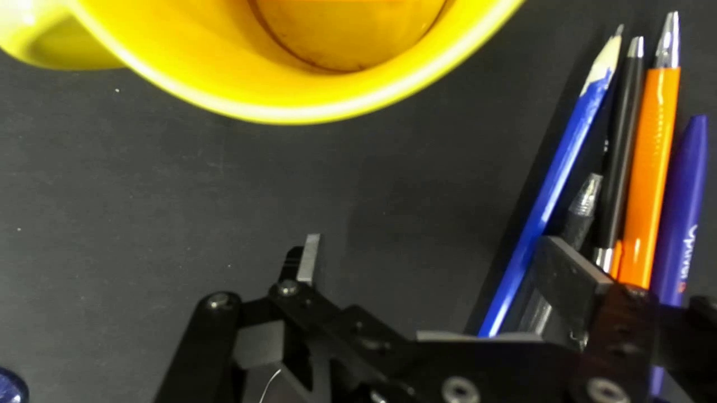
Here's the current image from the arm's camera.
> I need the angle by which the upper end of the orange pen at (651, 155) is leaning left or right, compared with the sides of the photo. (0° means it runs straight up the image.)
8° right
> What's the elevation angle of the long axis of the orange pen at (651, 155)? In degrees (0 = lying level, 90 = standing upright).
3°
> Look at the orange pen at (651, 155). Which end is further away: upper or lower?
Lower
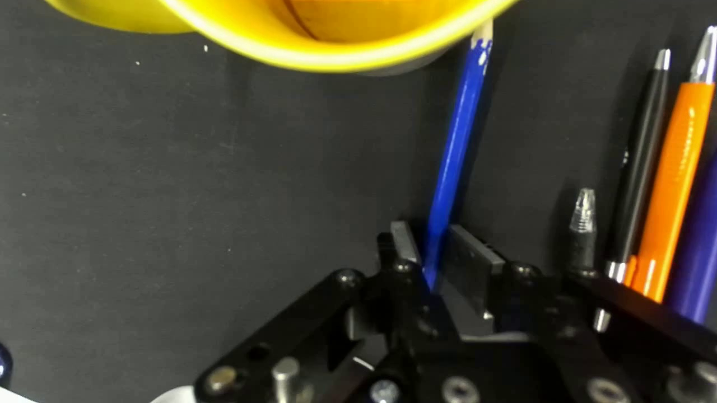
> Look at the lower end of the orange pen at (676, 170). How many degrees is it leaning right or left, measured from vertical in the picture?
15° left
